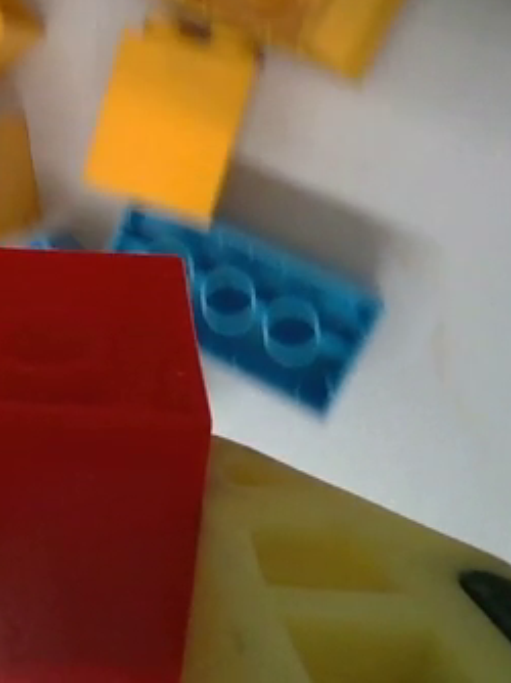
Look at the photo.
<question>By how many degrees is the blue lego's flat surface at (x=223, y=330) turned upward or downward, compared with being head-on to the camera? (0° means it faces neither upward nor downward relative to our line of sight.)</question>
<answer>downward by 12°</answer>
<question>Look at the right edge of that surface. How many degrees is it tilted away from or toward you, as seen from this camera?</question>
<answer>toward me by 5°</answer>
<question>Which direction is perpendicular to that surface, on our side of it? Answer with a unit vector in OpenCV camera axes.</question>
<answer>(-0.05, 0.22, -0.97)</answer>
